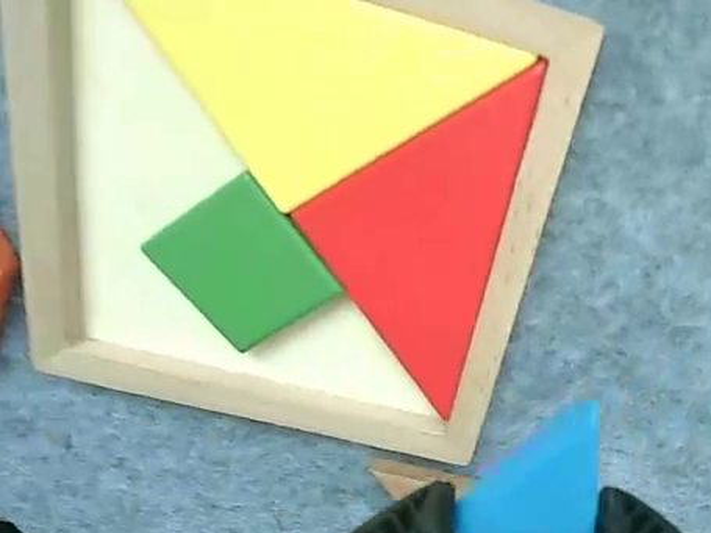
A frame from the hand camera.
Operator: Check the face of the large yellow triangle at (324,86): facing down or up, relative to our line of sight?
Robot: down
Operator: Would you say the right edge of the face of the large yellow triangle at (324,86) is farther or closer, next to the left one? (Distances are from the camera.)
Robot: closer
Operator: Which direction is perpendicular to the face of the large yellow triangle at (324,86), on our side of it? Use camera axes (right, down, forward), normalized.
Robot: (-0.21, 0.36, -0.91)
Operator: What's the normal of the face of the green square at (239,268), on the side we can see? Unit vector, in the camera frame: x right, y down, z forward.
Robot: (-0.23, 0.38, -0.90)
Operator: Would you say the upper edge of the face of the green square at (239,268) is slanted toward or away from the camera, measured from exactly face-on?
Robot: toward
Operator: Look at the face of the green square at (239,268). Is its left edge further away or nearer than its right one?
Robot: further away
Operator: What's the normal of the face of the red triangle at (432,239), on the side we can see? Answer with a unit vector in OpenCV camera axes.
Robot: (-0.19, 0.39, -0.90)
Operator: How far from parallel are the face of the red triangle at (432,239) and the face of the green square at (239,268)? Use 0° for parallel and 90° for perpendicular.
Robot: 2°
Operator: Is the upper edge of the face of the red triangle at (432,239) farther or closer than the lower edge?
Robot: closer
